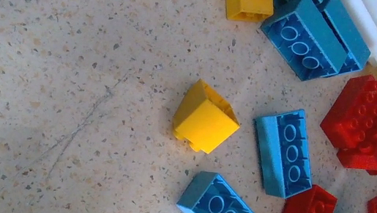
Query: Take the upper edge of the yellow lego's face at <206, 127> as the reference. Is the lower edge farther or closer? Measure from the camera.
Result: farther
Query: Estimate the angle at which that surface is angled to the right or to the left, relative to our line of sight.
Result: right by 8°
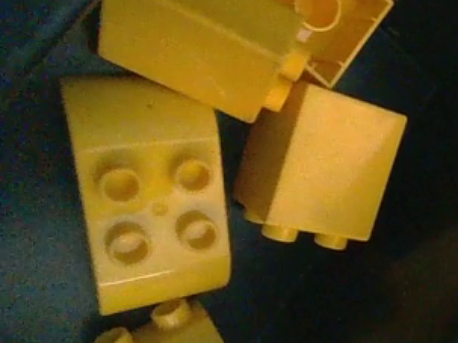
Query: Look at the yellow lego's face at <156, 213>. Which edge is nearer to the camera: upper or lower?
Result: upper
